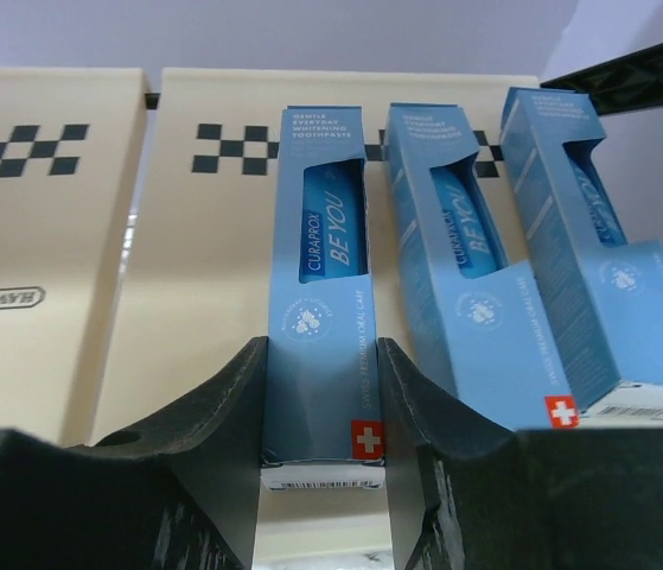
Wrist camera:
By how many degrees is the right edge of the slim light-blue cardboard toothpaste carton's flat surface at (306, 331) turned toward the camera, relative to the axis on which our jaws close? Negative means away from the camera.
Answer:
-4
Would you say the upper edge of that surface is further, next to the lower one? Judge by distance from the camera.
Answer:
yes
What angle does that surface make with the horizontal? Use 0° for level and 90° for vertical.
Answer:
3°
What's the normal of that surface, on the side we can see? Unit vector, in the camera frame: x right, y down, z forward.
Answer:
x=0.03, y=-0.58, z=-0.82
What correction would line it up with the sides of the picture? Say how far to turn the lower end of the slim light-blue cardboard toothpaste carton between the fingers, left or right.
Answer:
turn it 1° left
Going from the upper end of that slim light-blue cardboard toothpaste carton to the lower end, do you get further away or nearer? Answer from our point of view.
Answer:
nearer
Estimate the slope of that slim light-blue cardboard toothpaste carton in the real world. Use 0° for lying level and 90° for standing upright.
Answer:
3°
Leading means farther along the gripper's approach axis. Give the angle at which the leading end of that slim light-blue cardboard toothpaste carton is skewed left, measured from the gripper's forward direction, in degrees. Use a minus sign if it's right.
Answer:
2
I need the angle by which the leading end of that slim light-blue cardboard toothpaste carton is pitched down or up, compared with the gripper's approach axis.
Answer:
4° up
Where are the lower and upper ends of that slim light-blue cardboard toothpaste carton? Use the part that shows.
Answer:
(325, 487) and (317, 107)
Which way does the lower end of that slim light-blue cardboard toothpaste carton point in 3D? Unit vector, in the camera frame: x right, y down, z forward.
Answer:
x=0.03, y=0.81, z=-0.59
